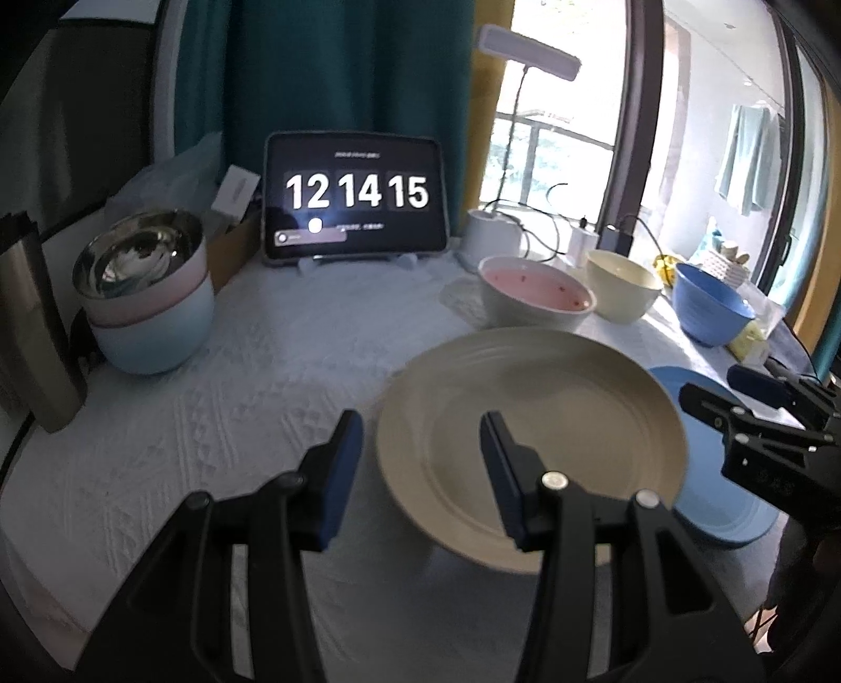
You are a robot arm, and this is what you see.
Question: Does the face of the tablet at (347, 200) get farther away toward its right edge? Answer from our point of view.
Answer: yes

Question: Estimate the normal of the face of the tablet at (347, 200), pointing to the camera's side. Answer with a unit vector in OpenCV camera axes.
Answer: [0.38, 0.13, -0.92]

